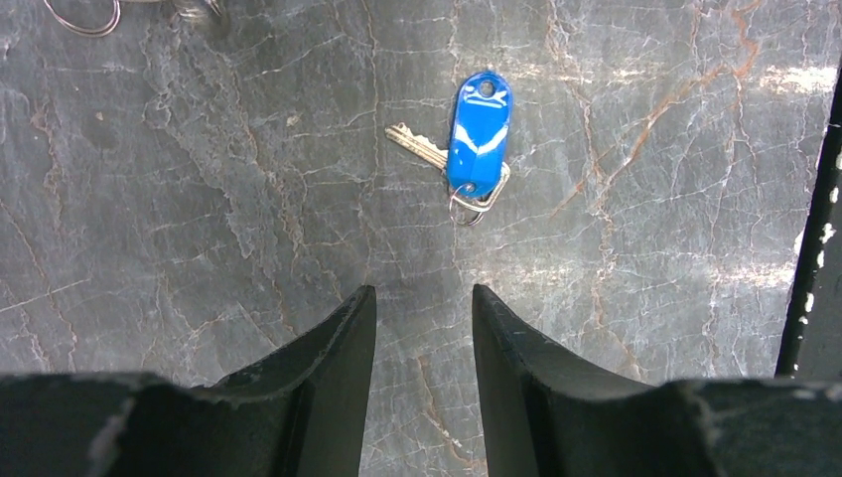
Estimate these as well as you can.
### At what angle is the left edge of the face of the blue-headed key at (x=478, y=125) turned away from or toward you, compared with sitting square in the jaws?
3° toward.

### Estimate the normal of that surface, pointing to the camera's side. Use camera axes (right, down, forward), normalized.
[0.04, 0.08, -1.00]

